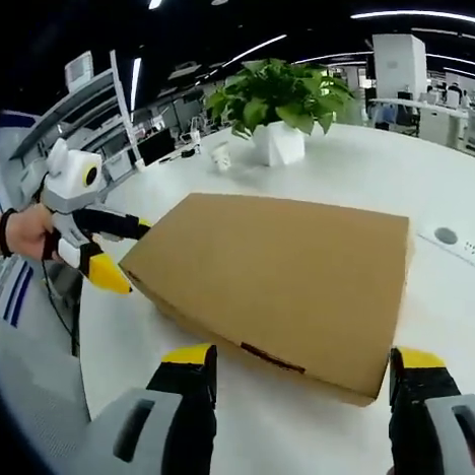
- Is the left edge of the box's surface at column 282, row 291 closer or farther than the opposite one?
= Farther.
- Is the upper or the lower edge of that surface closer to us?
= The lower edge.
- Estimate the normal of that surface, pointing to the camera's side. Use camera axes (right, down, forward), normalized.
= x=-0.33, y=-0.75, z=-0.58
